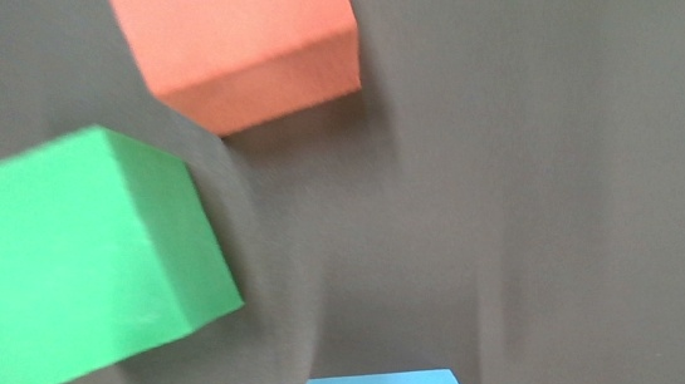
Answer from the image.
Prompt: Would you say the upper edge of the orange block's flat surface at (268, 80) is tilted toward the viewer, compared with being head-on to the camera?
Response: yes

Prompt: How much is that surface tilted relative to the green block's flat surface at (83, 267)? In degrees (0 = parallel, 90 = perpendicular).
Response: 89 degrees

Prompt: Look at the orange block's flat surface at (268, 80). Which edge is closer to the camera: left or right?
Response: left

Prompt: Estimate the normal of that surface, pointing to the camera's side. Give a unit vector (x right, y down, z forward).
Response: x=0.33, y=0.94, z=-0.12

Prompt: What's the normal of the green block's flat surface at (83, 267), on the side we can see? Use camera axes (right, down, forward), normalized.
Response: x=-0.05, y=-0.09, z=-0.99

